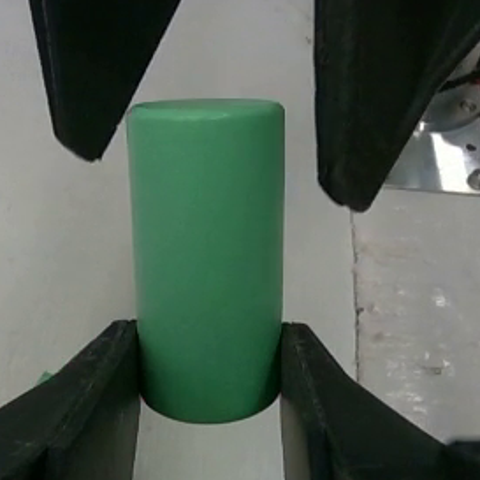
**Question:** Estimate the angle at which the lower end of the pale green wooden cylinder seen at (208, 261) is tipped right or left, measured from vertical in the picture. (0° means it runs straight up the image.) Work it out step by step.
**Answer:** Ends: lower (214, 423); upper (203, 99)
Result: 2° right

